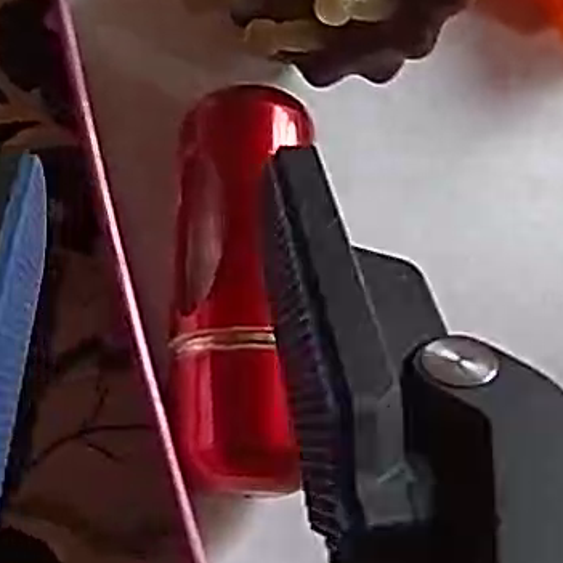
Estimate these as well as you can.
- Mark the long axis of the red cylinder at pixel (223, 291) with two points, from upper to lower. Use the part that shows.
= (216, 86) and (228, 495)
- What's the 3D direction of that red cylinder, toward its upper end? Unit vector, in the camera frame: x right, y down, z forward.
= x=-0.06, y=-0.95, z=0.30
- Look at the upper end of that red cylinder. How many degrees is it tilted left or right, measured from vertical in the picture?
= 2° left
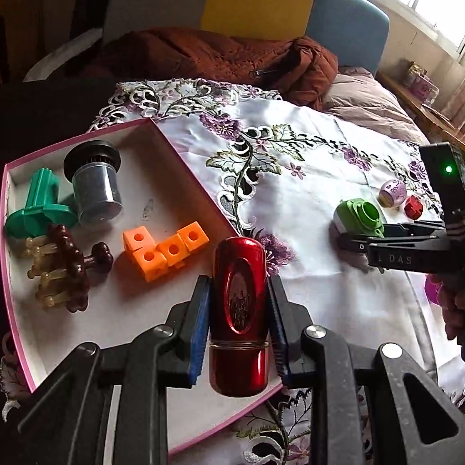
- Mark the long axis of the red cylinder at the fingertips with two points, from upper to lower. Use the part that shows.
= (241, 237) and (236, 396)
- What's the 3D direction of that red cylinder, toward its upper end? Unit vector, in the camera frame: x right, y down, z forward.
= x=0.04, y=-0.95, z=0.30
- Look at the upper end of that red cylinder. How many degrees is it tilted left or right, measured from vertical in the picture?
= 2° right
